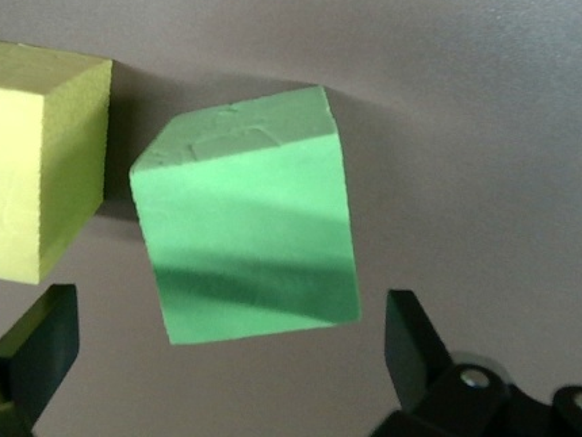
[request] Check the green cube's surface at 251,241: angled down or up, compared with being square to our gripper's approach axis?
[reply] down
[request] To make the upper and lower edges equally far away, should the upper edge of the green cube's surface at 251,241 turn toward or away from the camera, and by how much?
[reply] turn it away from the camera by 29 degrees
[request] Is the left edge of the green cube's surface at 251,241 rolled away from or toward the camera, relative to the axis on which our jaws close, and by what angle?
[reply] away by 2 degrees
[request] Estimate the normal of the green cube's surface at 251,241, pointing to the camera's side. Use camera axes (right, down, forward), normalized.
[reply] (0.02, 0.45, -0.90)
